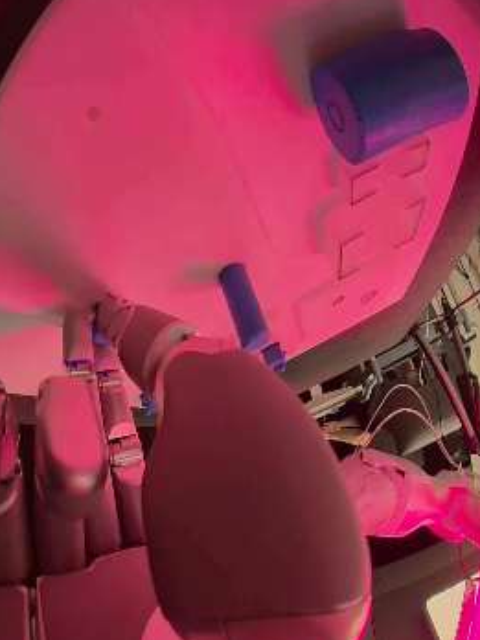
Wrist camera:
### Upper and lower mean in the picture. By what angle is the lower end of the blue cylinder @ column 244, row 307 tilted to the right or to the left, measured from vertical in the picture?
right by 20°

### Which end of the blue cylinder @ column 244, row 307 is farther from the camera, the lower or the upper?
upper

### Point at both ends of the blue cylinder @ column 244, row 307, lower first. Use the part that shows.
column 259, row 349 and column 229, row 265

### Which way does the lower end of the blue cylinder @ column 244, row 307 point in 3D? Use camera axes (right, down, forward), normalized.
[0.33, 0.81, -0.48]

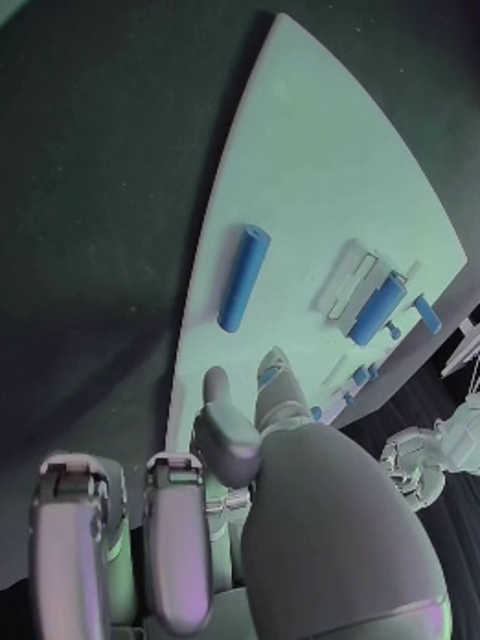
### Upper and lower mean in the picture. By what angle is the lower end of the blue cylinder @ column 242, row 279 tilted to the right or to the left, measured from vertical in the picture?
left by 18°

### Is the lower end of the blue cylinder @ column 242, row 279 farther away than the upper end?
yes

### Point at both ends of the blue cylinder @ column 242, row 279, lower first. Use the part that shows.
column 226, row 330 and column 259, row 228

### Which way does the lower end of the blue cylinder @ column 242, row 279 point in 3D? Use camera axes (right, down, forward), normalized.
[-0.32, 0.76, 0.57]

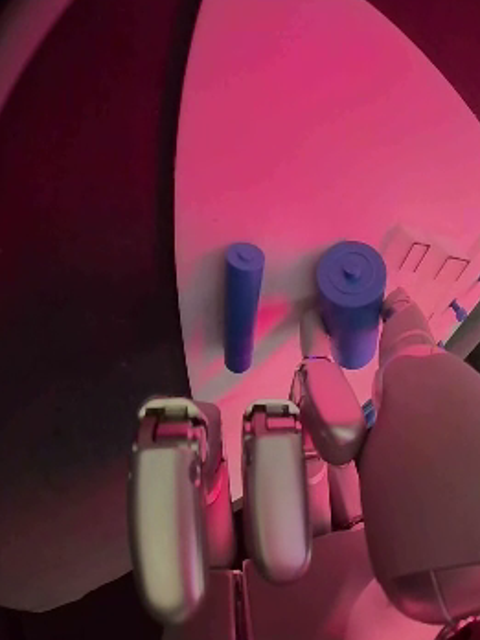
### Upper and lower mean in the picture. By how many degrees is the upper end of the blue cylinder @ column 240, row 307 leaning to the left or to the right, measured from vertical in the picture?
right by 4°

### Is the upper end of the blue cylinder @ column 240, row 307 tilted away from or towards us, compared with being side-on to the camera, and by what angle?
towards by 43°

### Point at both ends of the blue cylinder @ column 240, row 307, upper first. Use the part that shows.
column 246, row 243 and column 237, row 372

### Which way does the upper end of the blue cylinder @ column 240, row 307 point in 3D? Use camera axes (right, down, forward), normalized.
[0.05, -0.73, -0.68]

